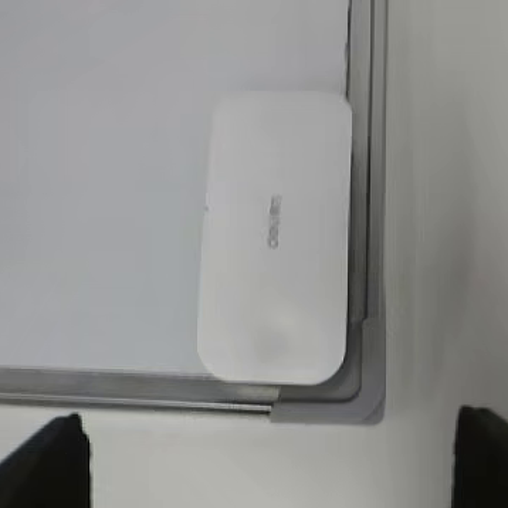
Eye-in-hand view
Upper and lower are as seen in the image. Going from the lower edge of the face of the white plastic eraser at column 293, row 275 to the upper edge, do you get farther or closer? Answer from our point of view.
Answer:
farther
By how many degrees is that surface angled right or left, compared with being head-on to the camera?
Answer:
left by 9°
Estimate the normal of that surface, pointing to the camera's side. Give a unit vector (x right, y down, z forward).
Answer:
[-0.20, -0.37, -0.91]
